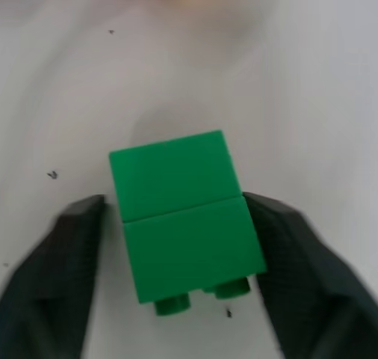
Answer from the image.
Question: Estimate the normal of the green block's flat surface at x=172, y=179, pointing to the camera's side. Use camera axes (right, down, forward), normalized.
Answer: x=0.10, y=-0.30, z=-0.95

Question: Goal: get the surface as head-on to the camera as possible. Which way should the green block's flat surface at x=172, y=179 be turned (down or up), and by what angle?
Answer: Turn it down by 18°

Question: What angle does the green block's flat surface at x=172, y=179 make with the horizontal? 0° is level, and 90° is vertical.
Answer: 1°

